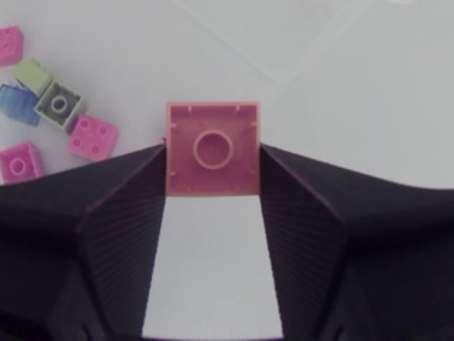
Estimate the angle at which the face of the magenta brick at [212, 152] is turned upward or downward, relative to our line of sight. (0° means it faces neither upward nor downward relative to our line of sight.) 4 degrees upward
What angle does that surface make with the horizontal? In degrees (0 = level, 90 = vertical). 13 degrees
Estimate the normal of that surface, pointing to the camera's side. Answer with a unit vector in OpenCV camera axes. x=0.02, y=-0.02, z=-1.00
